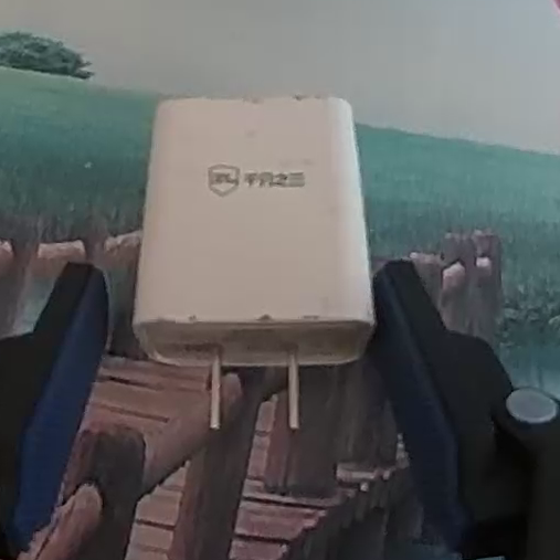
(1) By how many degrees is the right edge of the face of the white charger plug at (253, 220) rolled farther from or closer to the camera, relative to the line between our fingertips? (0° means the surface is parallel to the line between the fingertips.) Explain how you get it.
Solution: Normal (right, down, forward): (0.03, -0.35, -0.94)
Line between the fingertips: (1.00, -0.01, 0.06)
Result: closer to the camera by 2 degrees
